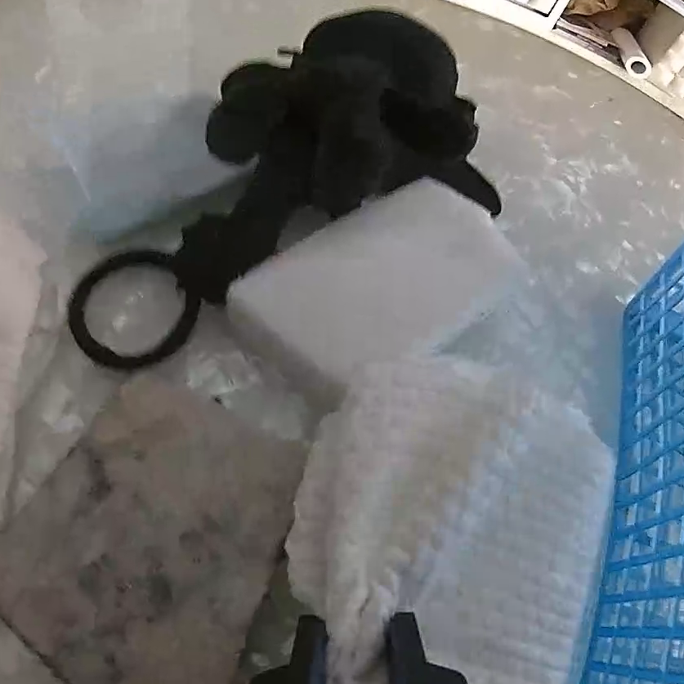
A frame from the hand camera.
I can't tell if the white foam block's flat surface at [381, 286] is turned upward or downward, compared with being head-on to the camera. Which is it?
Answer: Upward.
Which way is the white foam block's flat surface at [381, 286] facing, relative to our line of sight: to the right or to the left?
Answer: To the right.
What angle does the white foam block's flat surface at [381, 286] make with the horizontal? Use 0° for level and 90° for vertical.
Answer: 4 degrees.
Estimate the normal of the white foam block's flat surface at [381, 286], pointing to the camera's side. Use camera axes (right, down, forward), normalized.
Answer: x=0.12, y=-0.44, z=-0.89
